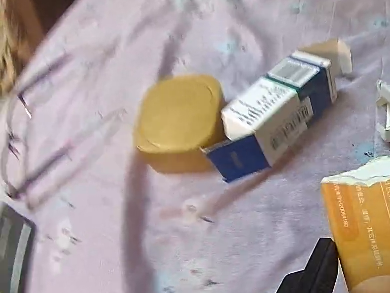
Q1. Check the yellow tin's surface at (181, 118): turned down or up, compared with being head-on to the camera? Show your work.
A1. Normal (right, down, forward): [-0.32, -0.50, -0.80]
Result: up

